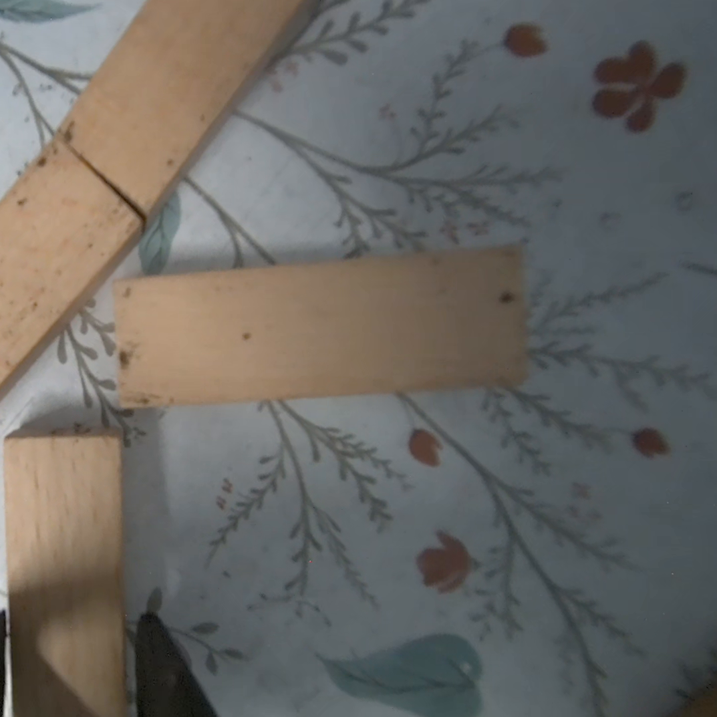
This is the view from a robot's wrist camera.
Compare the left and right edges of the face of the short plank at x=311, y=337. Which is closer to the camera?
the left edge
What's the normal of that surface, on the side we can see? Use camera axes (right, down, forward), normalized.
(0.44, 0.01, -0.90)
